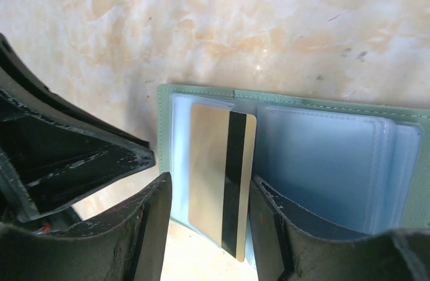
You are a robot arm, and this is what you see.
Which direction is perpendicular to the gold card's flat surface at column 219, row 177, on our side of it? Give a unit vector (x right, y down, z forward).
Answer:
[-0.73, 0.13, -0.67]
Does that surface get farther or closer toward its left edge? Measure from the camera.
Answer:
Farther
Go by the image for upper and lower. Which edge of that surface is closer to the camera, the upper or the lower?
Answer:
The upper edge
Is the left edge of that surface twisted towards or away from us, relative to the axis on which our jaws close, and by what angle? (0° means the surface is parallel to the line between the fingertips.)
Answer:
47° away from us
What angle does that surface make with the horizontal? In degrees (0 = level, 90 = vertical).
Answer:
10°
